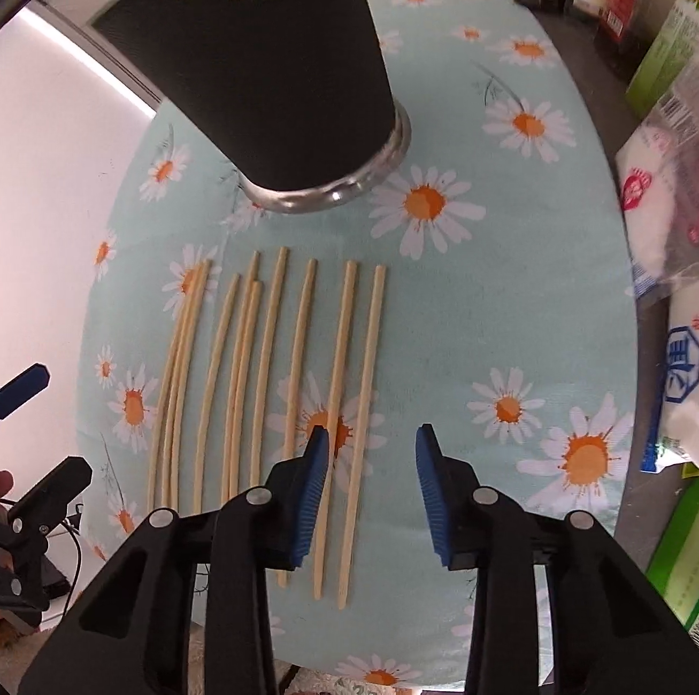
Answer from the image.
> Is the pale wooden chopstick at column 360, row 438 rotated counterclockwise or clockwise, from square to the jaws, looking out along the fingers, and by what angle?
7° clockwise
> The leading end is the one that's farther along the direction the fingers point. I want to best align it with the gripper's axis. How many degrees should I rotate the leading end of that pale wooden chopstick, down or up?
turn it 72° down
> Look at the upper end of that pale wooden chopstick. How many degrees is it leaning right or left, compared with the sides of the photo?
7° right
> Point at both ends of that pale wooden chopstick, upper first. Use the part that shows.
column 381, row 265 and column 340, row 608
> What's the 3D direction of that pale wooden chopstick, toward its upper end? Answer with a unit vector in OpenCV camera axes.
x=0.12, y=-0.99, z=0.08
